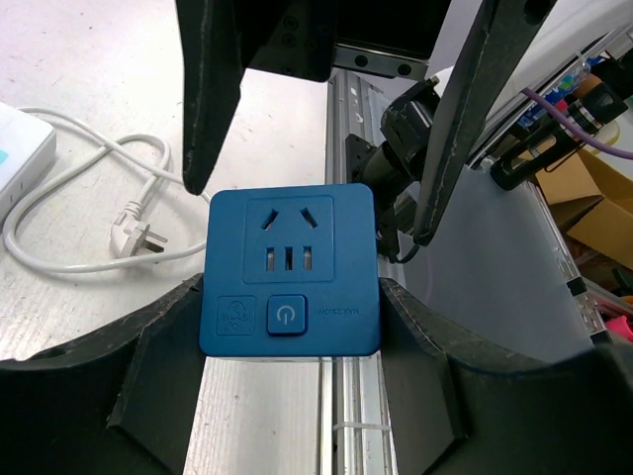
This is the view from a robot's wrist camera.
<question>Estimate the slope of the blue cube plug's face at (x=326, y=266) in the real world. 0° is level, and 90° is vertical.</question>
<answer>41 degrees</answer>
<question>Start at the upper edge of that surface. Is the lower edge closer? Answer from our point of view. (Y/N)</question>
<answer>Y</answer>
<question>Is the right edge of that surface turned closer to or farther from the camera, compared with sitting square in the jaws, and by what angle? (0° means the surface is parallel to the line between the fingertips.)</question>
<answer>closer to the camera by 6 degrees</answer>
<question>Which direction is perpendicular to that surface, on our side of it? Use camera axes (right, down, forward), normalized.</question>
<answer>[-0.09, -0.35, -0.93]</answer>
